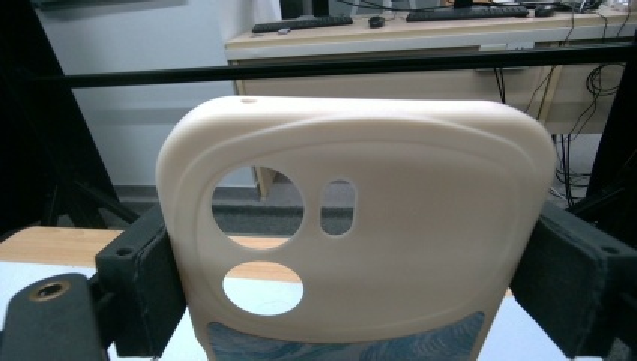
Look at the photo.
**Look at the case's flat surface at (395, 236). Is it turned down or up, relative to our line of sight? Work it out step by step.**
Normal (right, down, forward): x=0.00, y=0.37, z=-0.93
Result: down

